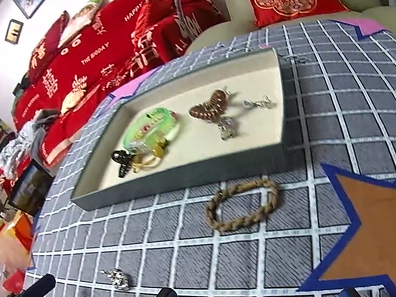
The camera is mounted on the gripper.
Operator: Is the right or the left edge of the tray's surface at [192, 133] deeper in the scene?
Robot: the left edge
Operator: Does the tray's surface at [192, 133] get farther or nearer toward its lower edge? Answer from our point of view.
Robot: nearer
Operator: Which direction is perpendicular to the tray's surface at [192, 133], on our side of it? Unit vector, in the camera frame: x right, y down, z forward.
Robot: (-0.46, -0.66, -0.59)
